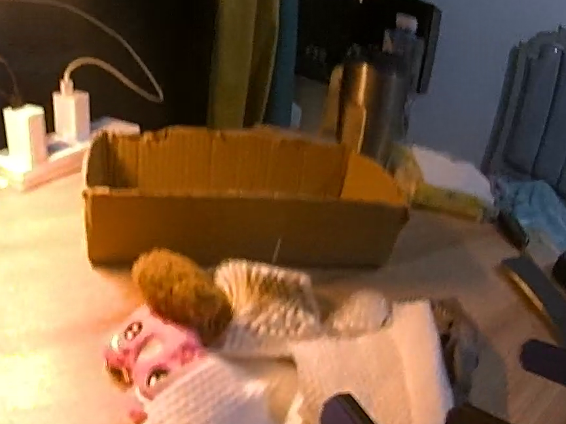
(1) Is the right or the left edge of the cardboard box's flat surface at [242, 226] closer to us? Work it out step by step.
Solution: Normal (right, down, forward): x=0.21, y=0.63, z=-0.75
Result: left
